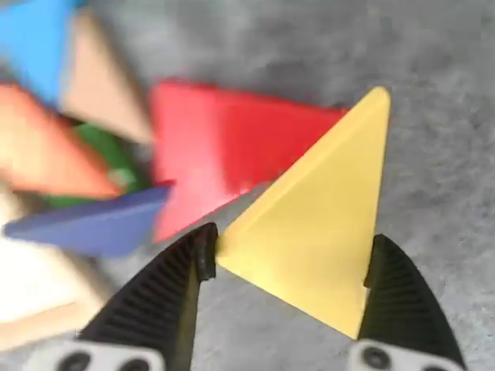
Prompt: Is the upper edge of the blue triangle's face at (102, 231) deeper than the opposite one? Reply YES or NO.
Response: NO

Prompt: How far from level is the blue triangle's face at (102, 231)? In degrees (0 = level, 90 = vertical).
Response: 23 deg

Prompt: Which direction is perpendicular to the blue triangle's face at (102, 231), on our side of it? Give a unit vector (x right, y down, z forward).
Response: (0.13, 0.76, -0.63)

